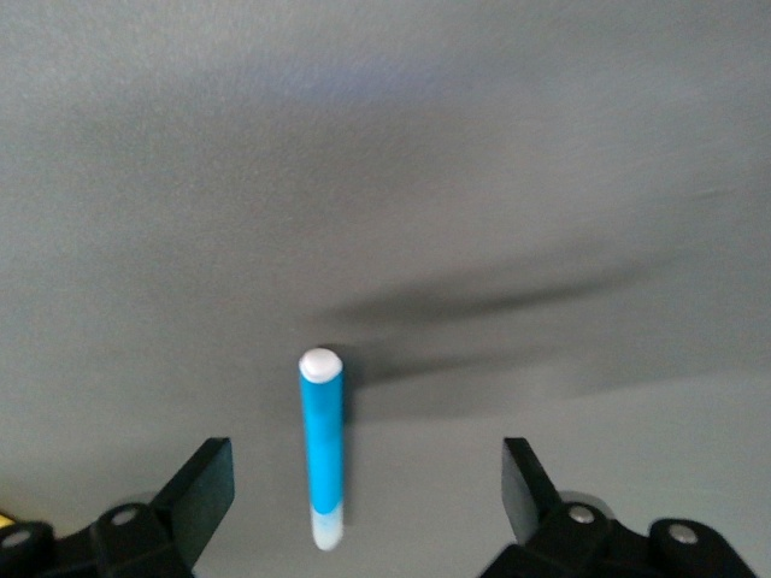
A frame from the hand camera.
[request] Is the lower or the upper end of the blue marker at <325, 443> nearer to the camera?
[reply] The upper end.
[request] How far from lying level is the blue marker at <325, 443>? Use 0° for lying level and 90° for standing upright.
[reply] 0 degrees.
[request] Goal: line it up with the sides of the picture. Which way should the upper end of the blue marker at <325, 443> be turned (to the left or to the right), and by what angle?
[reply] Turn it to the right by 2 degrees.
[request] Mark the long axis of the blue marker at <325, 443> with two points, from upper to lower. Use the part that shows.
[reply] <321, 348> and <329, 549>
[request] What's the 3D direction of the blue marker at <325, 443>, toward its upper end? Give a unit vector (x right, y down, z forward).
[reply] (0.06, -0.81, -0.59)
